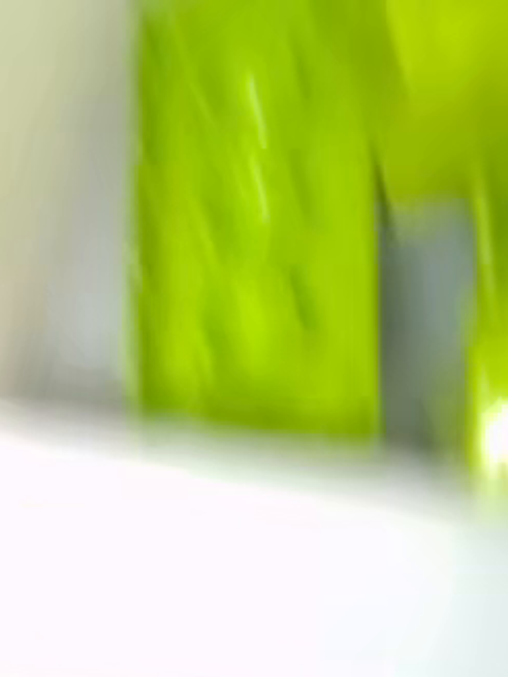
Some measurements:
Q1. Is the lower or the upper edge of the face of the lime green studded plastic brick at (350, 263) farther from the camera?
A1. upper

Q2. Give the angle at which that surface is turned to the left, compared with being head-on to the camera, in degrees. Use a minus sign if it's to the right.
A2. 2

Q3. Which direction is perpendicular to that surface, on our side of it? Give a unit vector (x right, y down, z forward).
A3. x=-0.07, y=-0.52, z=-0.85

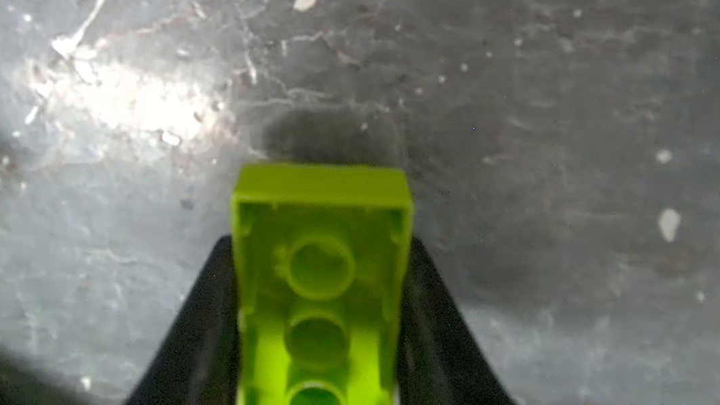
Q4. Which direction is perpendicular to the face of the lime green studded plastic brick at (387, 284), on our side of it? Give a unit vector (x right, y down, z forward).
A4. x=0.05, y=0.50, z=-0.86

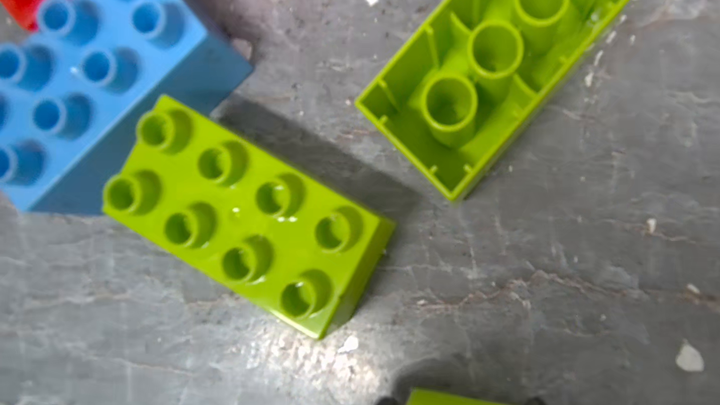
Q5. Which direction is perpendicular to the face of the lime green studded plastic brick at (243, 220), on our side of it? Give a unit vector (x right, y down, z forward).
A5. x=-0.31, y=-0.12, z=-0.94

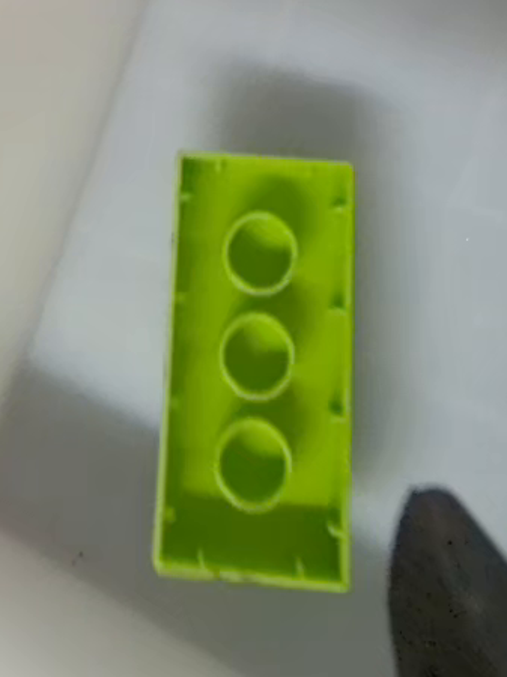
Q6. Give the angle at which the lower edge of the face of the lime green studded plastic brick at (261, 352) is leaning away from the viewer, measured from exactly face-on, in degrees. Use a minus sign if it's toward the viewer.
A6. 2

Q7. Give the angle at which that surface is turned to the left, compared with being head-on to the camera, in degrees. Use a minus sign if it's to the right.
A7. 3

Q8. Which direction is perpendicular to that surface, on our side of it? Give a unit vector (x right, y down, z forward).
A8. x=-0.06, y=0.01, z=-1.00

